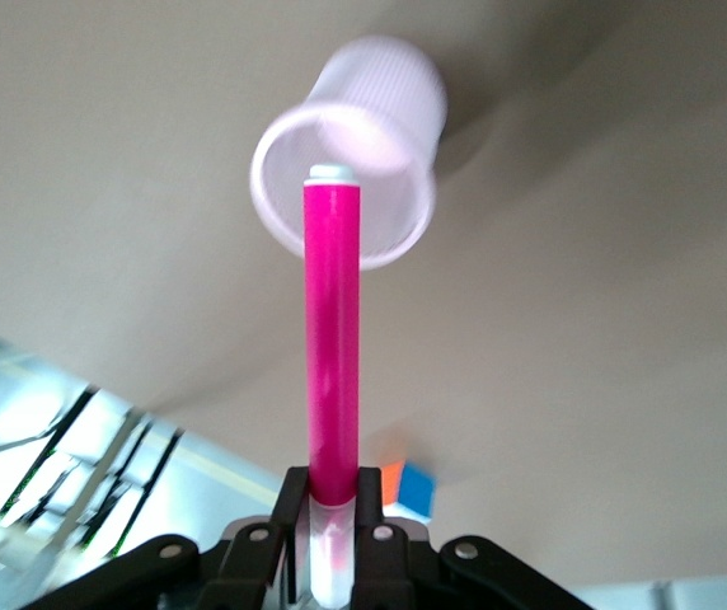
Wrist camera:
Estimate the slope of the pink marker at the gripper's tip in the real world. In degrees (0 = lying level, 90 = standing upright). 32°.
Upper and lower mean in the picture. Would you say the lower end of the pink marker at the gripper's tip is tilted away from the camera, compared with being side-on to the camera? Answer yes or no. Yes.
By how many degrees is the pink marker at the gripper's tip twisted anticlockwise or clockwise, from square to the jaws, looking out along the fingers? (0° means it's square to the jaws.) 2° clockwise.
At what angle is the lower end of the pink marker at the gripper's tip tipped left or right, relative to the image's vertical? 0°.
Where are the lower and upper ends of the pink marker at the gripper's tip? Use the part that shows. (332, 608) and (332, 165)
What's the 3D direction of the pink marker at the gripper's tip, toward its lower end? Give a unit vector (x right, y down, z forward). (-0.02, 0.97, 0.26)
